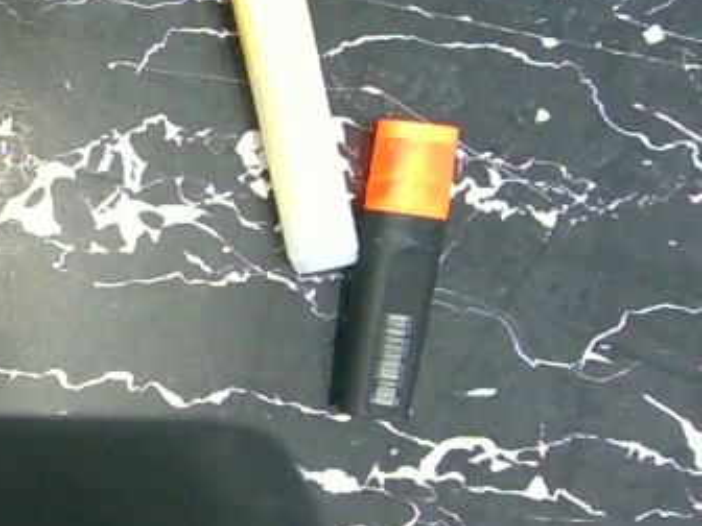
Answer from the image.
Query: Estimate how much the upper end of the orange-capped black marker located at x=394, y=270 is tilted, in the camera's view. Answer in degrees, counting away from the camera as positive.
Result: -3
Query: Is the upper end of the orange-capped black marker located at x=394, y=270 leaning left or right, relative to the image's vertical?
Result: Right
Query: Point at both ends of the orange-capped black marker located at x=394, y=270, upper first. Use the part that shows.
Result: x=419, y=121 and x=368, y=418
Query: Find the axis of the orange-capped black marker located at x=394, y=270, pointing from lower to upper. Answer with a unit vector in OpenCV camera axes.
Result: [0.16, -0.98, -0.06]
